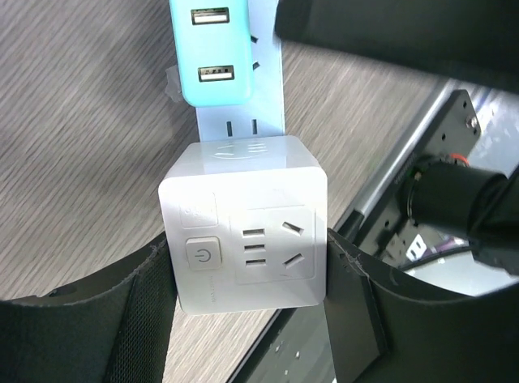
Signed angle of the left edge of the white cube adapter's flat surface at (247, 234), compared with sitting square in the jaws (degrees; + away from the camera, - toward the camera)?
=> -3
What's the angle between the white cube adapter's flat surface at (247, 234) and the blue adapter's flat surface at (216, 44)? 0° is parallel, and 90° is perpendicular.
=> 2 degrees.
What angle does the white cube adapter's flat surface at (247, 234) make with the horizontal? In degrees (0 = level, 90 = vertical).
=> 28 degrees.
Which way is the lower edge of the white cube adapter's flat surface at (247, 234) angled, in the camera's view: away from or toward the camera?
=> Away.
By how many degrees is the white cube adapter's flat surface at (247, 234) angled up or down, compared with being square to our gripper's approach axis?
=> Up by 33 degrees.
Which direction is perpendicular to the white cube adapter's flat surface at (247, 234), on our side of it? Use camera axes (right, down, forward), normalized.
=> (0.06, 0.30, -0.95)
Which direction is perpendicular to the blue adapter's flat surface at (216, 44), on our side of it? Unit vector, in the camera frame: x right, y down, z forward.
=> (0.09, 0.31, -0.95)
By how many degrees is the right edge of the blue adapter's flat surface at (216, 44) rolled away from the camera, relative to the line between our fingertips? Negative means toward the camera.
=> 5
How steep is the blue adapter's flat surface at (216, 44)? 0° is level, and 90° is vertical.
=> 26 degrees.
